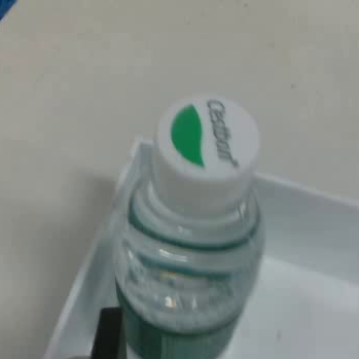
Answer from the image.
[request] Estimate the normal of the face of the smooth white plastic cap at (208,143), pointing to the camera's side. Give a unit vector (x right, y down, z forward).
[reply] [0.03, -0.54, -0.84]
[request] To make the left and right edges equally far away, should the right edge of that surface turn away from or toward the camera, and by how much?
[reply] turn it 5° toward the camera
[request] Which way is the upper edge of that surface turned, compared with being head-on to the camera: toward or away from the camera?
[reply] away
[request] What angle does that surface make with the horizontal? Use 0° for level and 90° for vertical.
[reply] 3°
